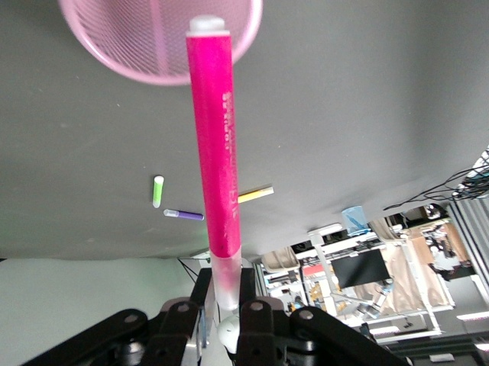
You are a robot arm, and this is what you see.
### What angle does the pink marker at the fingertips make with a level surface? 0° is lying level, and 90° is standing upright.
33 deg.

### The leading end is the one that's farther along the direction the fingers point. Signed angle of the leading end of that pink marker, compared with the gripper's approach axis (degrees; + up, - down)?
-59

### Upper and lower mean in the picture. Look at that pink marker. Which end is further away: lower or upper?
Lower.

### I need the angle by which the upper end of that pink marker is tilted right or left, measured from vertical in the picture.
5 deg left.

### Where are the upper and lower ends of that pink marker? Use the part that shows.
[205, 15] and [230, 309]

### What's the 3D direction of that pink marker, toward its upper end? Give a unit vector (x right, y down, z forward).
x=-0.02, y=-0.82, z=-0.58

